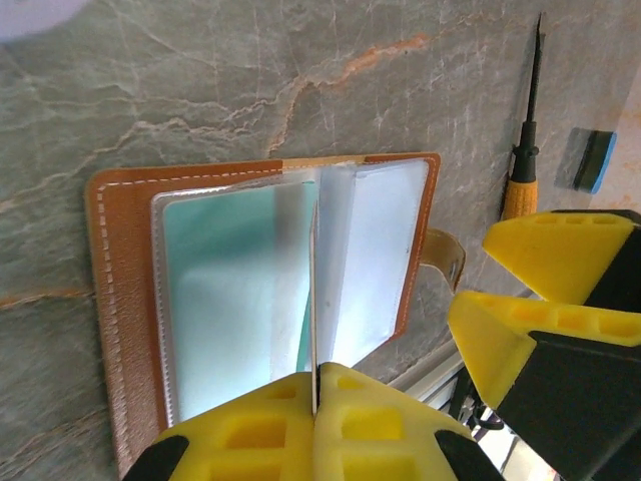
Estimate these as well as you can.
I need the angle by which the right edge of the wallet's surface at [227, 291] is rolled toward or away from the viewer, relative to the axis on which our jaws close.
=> 42° away from the viewer
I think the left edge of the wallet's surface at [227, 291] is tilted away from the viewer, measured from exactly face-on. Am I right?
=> no
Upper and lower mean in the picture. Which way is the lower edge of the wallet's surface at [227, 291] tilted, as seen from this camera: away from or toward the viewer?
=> away from the viewer
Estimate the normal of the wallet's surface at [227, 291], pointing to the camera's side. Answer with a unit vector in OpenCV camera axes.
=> (0.67, 0.30, -0.68)
